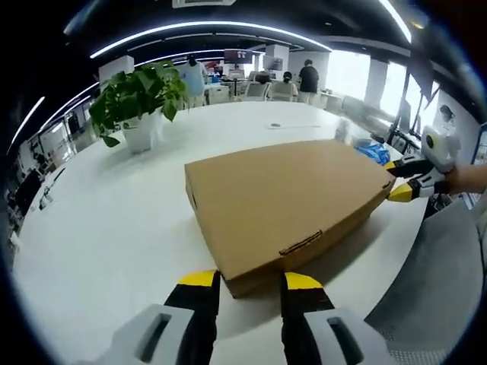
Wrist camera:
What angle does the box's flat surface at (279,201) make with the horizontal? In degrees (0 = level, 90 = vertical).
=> 1°
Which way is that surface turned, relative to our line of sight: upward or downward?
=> Upward
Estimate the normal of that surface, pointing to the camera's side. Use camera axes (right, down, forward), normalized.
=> (-0.01, -0.80, -0.61)
